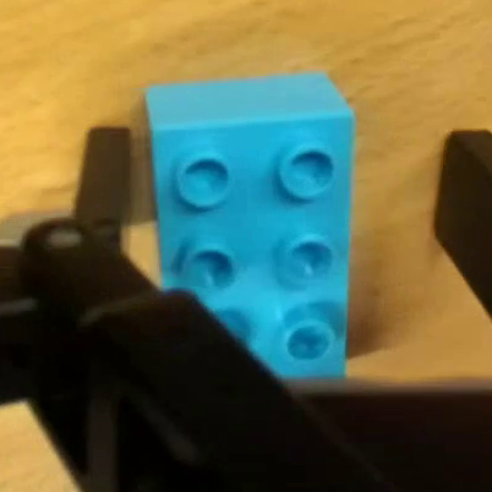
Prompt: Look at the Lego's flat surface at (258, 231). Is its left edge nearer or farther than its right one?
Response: Nearer

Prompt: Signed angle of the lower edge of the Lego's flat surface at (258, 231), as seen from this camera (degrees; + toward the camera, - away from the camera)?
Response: -25

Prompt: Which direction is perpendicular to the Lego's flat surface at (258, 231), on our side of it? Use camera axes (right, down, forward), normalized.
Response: (0.13, 0.44, -0.89)

